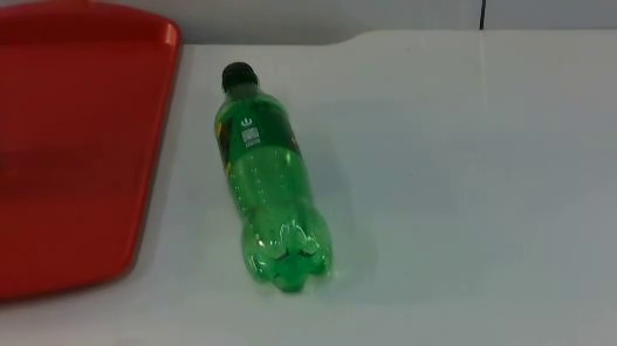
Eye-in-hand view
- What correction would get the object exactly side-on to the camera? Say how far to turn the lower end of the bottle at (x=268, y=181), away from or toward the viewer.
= Turn it away from the viewer by 42°
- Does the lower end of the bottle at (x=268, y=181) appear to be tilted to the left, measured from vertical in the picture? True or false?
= False
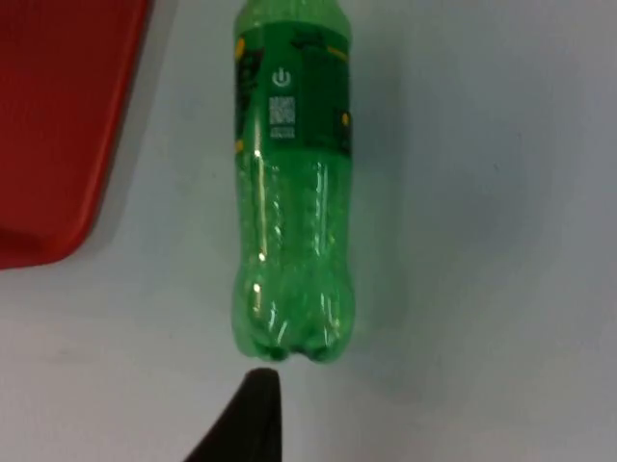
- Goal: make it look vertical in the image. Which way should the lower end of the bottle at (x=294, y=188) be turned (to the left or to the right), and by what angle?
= Turn it right by 1°
